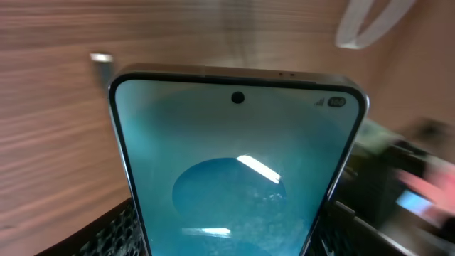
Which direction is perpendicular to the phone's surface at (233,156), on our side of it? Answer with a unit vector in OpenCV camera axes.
[-0.01, 0.49, -0.87]
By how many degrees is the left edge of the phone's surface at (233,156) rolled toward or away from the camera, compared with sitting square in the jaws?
0 degrees
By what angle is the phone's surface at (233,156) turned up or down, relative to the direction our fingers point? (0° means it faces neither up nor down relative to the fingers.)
Down by 3 degrees
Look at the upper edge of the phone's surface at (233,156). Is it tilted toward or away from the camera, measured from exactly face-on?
Toward the camera
